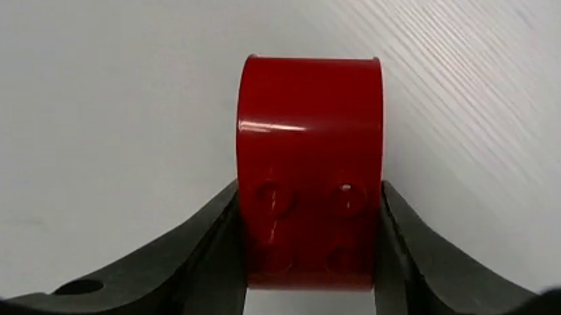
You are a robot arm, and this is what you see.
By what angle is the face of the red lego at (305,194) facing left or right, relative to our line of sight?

0°

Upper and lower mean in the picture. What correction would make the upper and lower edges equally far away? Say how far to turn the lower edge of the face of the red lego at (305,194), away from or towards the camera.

Turn it 21° towards the camera

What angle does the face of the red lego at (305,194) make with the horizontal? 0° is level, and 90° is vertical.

15°

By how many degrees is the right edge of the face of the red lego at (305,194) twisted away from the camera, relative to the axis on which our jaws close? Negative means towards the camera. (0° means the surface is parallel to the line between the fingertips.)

3

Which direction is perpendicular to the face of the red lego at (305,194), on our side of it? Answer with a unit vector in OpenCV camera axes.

[-0.04, 0.29, -0.95]

